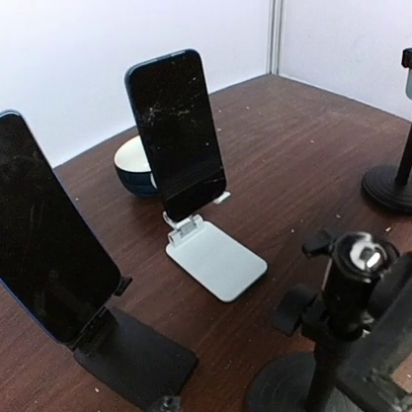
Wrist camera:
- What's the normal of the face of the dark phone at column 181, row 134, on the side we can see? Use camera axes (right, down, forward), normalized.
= x=0.60, y=0.28, z=-0.75
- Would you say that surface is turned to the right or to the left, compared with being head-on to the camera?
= right
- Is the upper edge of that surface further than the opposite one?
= no
